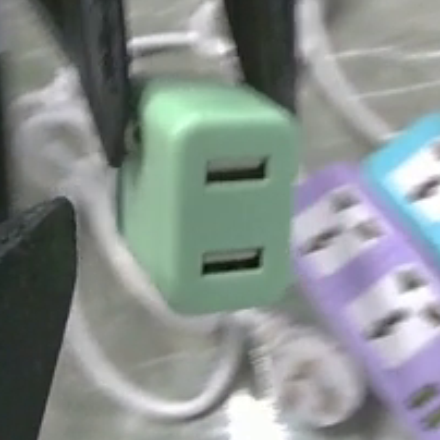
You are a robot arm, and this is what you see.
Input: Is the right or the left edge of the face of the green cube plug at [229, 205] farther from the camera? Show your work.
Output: Normal (right, down, forward): (0.33, 0.33, -0.89)
Result: Right
